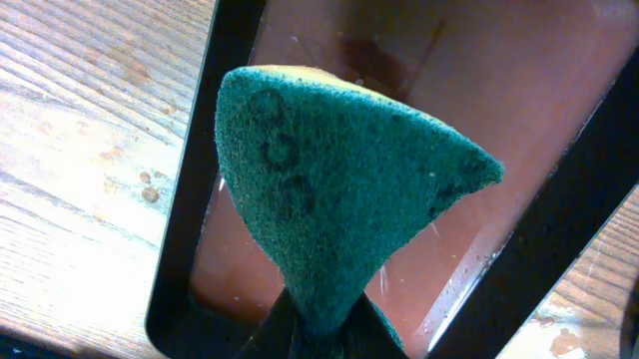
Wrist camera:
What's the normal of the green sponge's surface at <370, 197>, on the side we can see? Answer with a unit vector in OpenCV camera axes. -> x=0.07, y=0.25, z=-0.96
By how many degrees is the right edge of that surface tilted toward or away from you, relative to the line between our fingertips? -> 4° away from me.
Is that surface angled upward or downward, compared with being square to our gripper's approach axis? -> Upward.
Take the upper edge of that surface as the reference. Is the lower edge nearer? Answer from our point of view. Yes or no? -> No.
